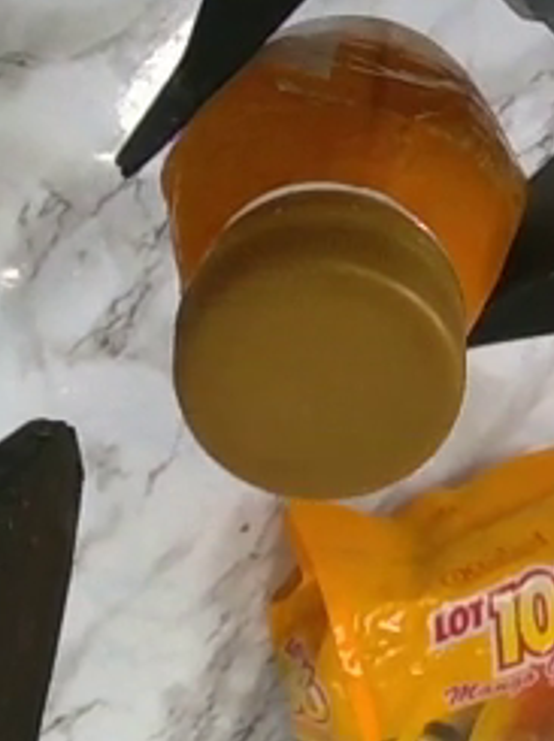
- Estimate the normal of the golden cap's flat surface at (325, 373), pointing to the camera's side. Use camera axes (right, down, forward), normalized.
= [-0.04, 0.50, -0.86]
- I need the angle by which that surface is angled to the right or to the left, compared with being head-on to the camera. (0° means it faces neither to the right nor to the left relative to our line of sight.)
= 0 degrees
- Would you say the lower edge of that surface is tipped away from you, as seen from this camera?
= yep
